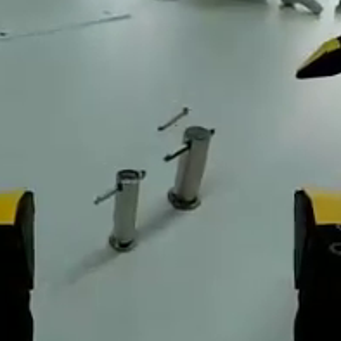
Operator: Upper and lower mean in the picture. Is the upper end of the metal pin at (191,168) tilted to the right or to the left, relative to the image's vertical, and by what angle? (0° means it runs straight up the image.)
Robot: 13 deg right
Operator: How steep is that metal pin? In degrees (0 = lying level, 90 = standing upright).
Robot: 90 deg
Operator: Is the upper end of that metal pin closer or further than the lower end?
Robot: Closer
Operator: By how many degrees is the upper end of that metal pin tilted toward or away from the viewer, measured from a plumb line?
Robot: 0 deg
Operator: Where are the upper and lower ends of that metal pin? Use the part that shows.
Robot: (201,126) and (181,209)
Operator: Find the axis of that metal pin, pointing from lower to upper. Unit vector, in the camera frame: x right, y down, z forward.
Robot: [0.14, -0.75, -0.64]
